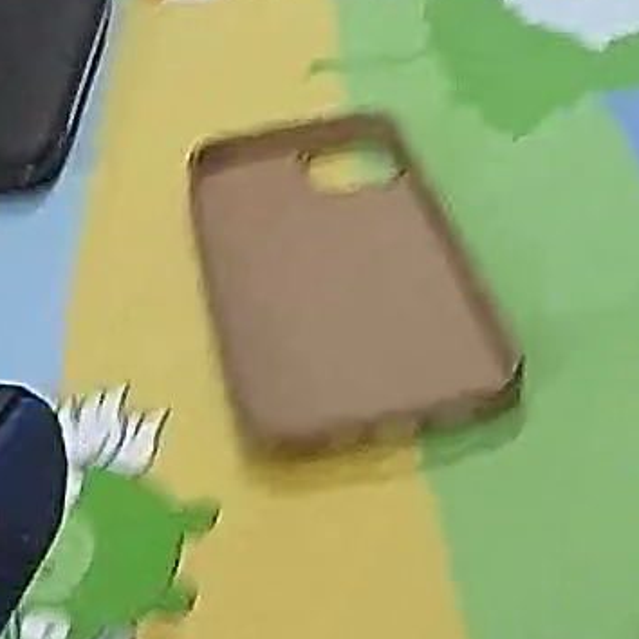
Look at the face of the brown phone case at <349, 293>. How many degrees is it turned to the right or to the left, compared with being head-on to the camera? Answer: 8° left
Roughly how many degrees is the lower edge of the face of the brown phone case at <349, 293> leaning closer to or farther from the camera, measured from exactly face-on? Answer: 51° closer
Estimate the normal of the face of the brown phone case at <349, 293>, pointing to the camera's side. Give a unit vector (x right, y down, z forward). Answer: [-0.11, -0.76, -0.64]
